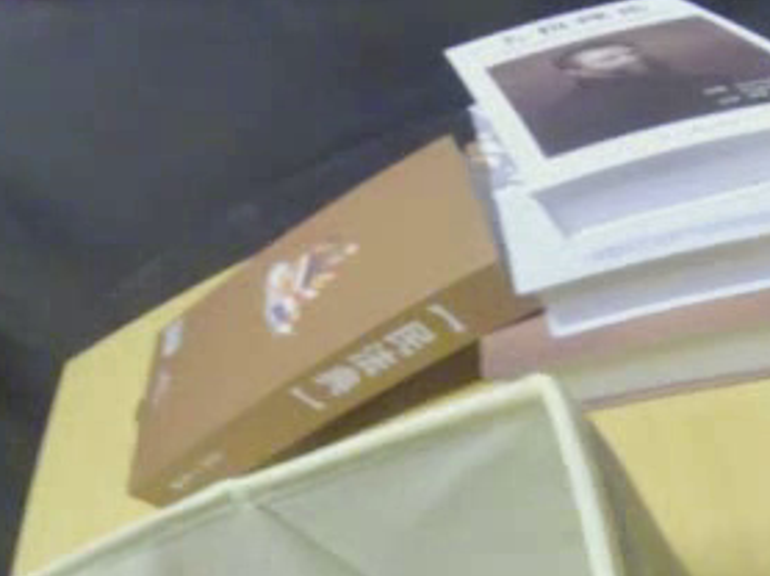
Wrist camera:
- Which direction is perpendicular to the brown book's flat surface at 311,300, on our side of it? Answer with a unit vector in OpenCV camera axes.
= x=-0.67, y=-0.59, z=-0.44
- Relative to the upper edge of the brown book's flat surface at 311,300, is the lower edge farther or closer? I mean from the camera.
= closer
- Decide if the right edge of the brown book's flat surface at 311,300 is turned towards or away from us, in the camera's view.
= towards
